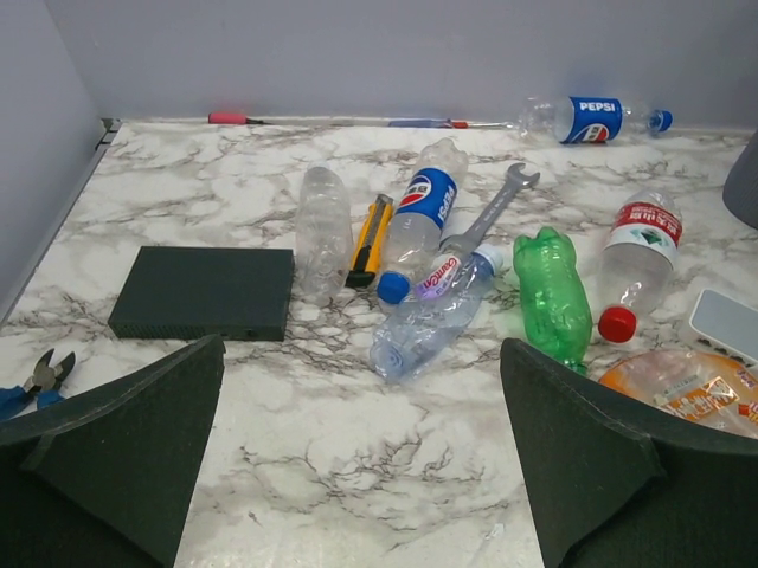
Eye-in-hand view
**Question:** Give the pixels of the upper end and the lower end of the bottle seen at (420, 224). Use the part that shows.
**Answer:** (455, 141) and (387, 302)

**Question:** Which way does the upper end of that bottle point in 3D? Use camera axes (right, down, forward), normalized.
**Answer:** (0.35, -0.80, 0.49)

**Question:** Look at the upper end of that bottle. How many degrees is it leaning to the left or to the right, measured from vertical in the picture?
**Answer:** 23° right

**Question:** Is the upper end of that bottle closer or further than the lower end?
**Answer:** Further

